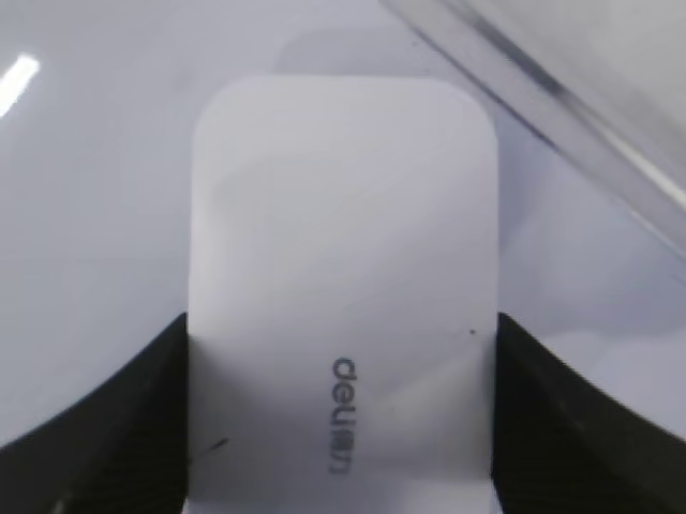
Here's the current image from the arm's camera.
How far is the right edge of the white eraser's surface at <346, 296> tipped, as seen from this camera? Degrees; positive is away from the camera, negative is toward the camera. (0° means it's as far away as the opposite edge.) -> 2
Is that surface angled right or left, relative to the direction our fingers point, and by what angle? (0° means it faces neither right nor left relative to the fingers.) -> 0 deg
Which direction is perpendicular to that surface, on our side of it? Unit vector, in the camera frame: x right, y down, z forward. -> (0.03, 0.03, -1.00)
